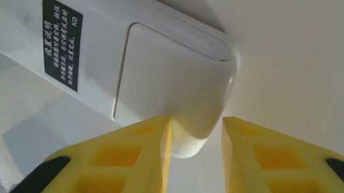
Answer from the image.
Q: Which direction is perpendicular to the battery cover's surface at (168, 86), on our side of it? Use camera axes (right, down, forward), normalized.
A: (-0.41, 0.56, -0.72)
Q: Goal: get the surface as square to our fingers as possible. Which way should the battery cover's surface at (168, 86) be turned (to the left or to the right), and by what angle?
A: turn it right by 20°
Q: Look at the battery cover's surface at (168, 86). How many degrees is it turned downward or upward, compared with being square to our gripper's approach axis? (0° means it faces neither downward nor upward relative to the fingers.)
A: up by 3°
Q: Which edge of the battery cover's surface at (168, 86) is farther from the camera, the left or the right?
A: left
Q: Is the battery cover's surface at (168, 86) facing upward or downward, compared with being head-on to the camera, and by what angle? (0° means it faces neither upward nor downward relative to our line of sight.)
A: down by 36°
